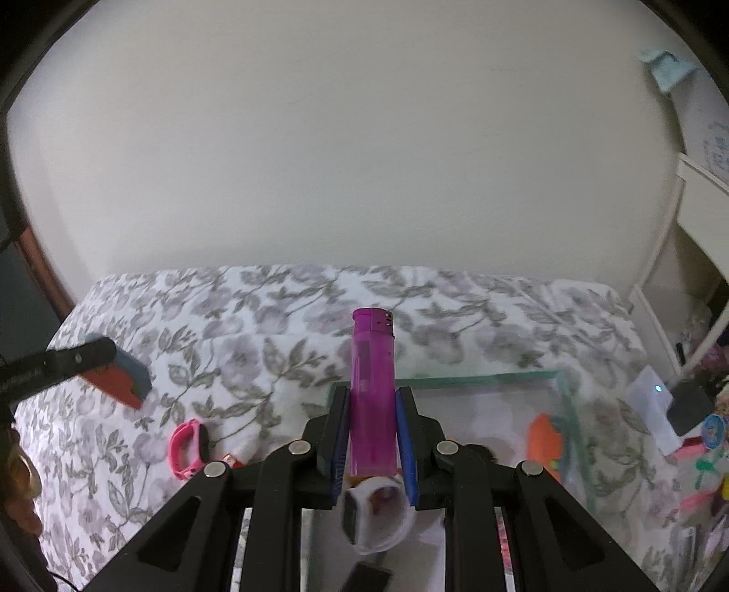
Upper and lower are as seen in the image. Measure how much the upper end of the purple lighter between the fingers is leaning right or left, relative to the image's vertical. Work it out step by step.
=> Ends: upper (373, 308); lower (373, 477)
Result: 0°.
